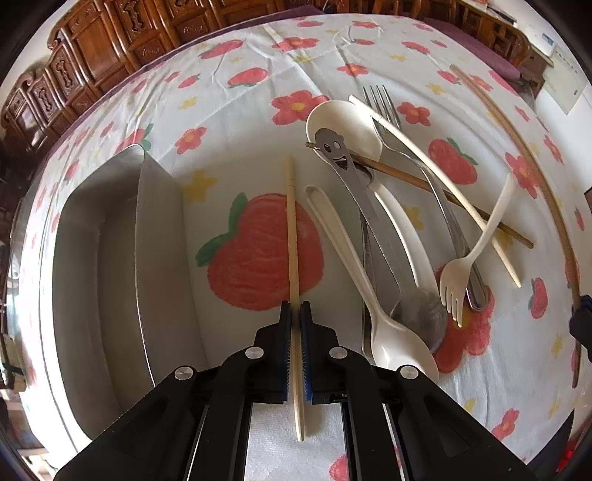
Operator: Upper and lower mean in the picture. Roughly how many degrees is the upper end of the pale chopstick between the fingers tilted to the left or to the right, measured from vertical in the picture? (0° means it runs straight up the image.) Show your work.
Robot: Ends: upper (289, 155); lower (300, 441)
Result: Left by 2°
